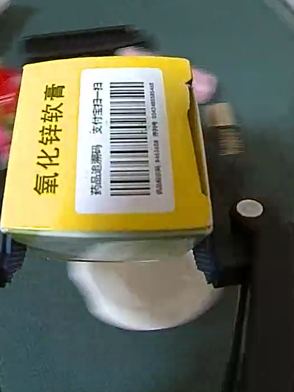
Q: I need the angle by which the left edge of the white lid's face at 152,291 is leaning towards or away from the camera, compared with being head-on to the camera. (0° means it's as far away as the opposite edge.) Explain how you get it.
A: Normal (right, down, forward): [0.13, -0.30, -0.94]
Result: Towards by 9°.
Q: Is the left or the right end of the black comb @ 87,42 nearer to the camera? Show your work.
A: Ends: right 151,35; left 22,51
Axis, left to right (right, down, forward): [0.87, -0.29, 0.39]
Result: Left.
